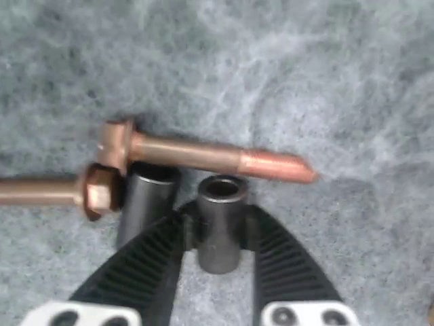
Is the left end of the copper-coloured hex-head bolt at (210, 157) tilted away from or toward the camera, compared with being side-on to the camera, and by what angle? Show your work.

Ends: left (98, 142); right (318, 172)
Axis, right to left (right, down, forward): [-0.99, -0.14, -0.06]
Result: Toward by 2 degrees

